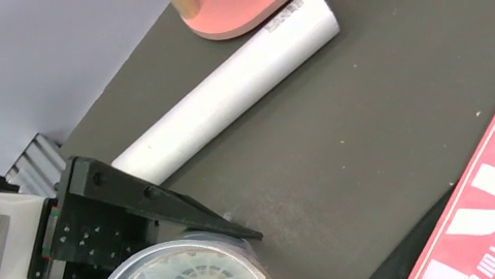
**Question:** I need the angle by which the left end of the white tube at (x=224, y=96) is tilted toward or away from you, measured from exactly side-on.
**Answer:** Away by 3°.

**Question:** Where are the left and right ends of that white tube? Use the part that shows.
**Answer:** (x=127, y=180) and (x=328, y=6)

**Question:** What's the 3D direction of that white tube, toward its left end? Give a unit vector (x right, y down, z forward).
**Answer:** x=-0.77, y=0.63, z=0.08

